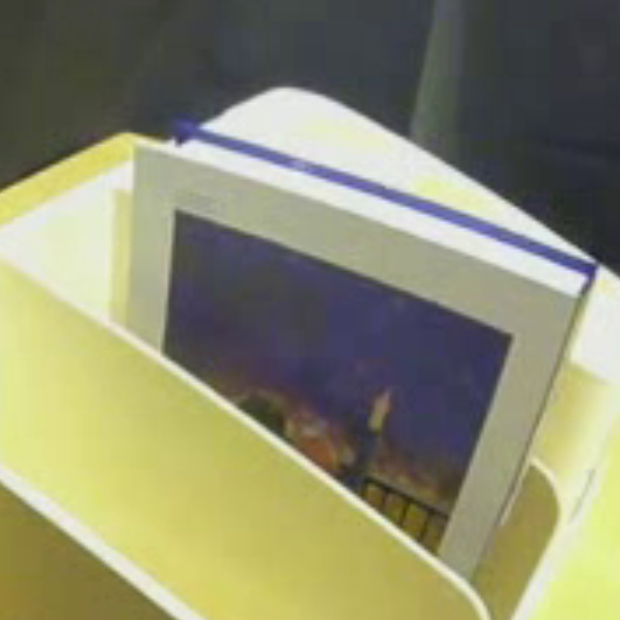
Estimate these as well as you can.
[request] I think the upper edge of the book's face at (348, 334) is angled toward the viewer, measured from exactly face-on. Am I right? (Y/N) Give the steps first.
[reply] Normal (right, down, forward): [-0.45, 0.37, -0.81]
Result: Y
